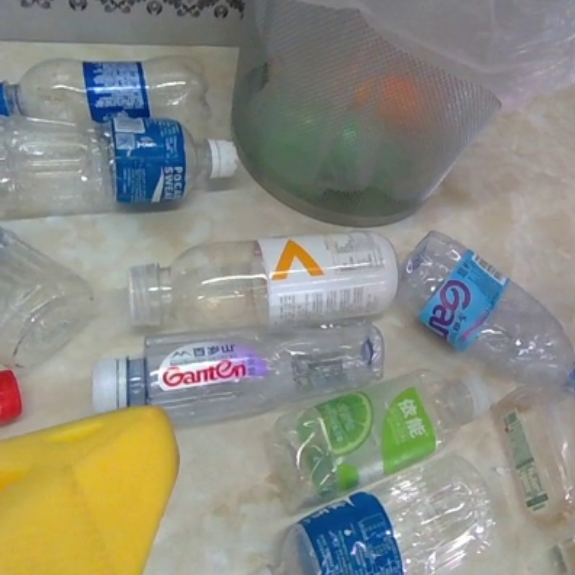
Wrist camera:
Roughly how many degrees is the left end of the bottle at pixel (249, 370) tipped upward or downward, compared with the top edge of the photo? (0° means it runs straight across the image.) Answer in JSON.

{"direction": "down", "degrees": 6}

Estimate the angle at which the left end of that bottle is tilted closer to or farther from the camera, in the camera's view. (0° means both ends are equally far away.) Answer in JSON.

{"direction": "closer", "degrees": 15}

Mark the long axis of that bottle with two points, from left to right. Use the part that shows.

(93, 386) and (384, 356)

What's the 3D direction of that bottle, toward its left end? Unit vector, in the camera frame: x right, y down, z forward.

x=-0.95, y=0.01, z=-0.31

